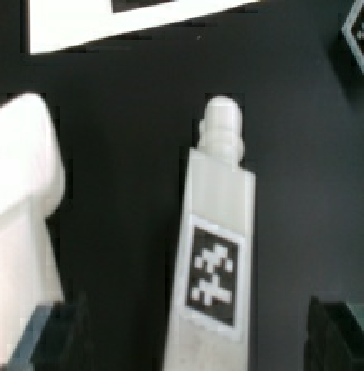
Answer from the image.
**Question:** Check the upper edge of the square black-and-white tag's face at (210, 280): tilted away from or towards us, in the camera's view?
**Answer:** away

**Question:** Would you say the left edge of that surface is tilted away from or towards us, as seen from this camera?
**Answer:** towards

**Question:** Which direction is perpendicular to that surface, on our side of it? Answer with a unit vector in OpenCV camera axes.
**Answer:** x=0.07, y=-0.45, z=-0.89

